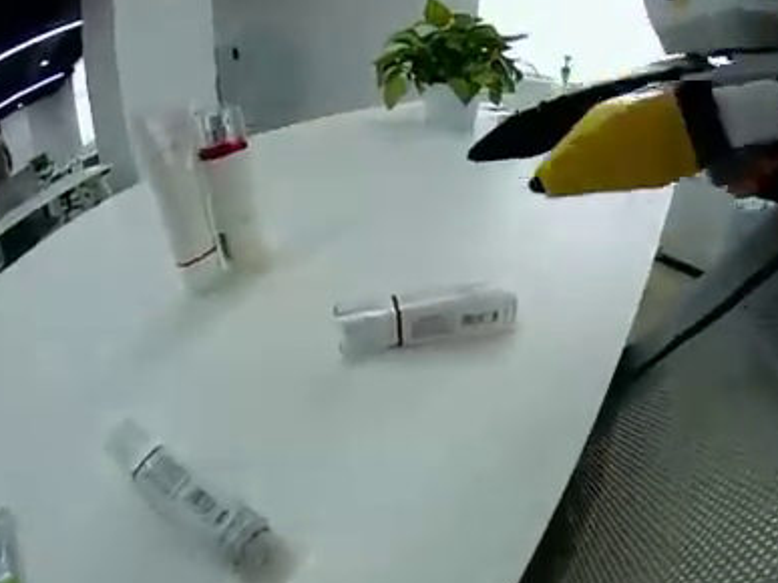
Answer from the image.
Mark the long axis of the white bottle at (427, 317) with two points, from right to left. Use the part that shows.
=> (516, 302) and (338, 335)
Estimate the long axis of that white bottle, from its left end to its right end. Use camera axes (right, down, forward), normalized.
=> x=0.98, y=-0.18, z=0.10
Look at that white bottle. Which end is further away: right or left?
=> the right end
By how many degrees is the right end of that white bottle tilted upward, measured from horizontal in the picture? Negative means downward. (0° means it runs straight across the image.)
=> 11
